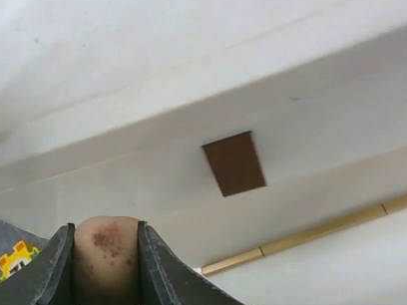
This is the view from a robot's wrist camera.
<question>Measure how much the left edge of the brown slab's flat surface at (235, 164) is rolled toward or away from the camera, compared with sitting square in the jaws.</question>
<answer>0 degrees</answer>
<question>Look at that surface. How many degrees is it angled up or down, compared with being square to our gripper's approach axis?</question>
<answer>Up by 1 degree</answer>
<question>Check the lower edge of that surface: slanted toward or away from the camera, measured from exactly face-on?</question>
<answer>Away from the camera</answer>
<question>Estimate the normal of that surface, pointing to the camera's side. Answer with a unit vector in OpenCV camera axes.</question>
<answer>[0.13, 0.71, -0.69]</answer>
